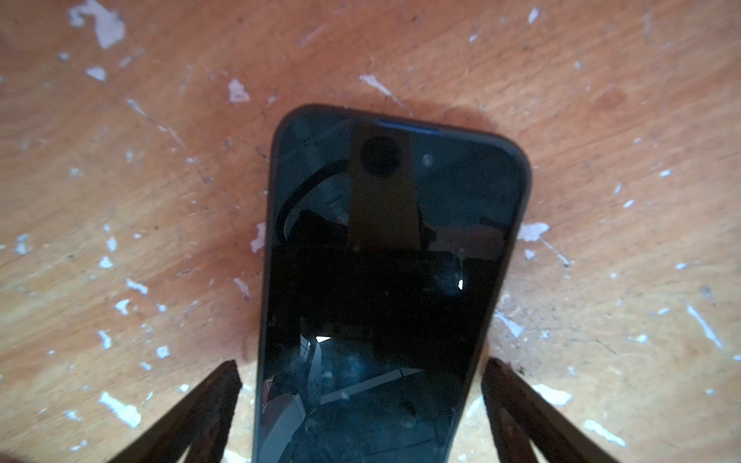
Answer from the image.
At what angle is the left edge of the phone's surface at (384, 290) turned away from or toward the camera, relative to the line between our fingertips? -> 5 degrees away from the camera
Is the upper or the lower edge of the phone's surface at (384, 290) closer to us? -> the upper edge
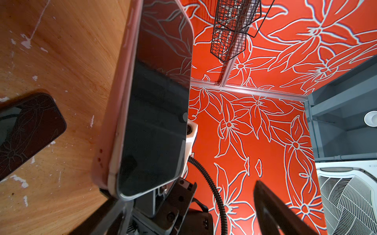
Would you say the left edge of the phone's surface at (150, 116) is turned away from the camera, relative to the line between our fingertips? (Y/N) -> N
